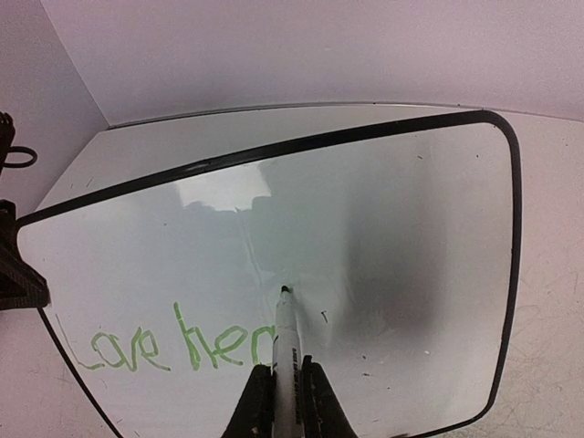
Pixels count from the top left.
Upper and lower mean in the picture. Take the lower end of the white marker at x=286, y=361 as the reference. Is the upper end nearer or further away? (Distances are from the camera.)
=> further away
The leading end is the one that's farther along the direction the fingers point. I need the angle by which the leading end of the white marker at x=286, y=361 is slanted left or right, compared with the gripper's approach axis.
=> 1° left
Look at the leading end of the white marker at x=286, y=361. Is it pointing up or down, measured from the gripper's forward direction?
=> down
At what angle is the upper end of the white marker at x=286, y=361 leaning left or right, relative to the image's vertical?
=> 1° left
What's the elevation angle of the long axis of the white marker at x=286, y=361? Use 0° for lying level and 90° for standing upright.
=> 40°
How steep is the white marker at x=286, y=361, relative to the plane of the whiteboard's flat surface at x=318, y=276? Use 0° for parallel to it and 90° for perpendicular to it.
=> 81°
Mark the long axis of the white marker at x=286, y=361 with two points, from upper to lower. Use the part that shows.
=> x=284, y=286 and x=288, y=437
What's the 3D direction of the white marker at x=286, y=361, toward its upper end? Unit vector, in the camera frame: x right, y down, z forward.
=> (-0.03, -0.14, 0.99)
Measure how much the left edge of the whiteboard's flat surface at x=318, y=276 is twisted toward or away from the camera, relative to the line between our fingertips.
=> 4° away
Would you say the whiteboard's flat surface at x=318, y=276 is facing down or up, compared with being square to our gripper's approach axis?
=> up
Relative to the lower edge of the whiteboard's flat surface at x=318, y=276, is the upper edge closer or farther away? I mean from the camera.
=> closer
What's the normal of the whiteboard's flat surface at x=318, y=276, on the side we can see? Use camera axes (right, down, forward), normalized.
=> (-0.05, 0.27, -0.96)
